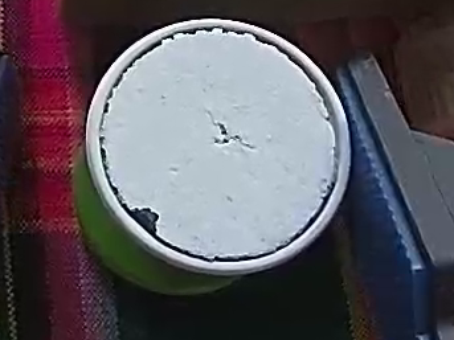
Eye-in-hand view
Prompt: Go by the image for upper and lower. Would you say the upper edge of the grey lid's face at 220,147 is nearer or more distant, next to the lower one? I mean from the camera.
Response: More distant.

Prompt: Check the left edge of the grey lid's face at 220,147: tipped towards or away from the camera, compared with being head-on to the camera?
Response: Towards.

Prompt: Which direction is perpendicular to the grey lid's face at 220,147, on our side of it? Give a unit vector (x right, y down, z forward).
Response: [0.26, -0.25, -0.93]

